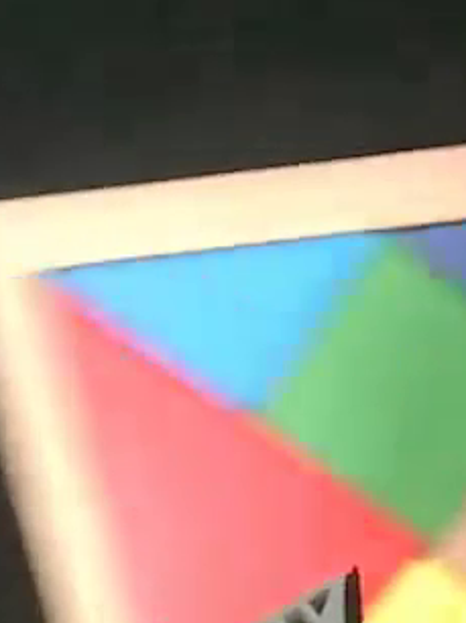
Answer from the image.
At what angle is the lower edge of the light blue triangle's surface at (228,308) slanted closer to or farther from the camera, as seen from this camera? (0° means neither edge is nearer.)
4 degrees farther from the camera.
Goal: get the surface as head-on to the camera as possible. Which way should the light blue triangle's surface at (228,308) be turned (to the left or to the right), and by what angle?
Turn it 6 degrees to the right.
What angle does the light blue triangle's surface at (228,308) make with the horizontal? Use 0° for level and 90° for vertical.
1 degree.
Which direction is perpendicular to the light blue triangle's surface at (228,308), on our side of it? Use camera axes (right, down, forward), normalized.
(-0.11, 0.07, -0.99)
